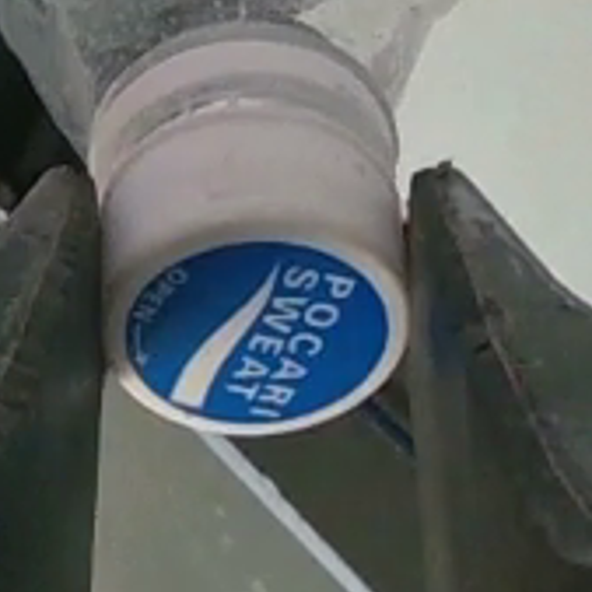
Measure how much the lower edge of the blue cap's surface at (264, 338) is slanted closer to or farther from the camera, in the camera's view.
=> Farther from the camera by 43 degrees.
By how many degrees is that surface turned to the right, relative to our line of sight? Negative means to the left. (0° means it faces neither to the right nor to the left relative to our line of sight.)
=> 4
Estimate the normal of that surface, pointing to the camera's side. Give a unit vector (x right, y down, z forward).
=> x=0.06, y=0.66, z=-0.75
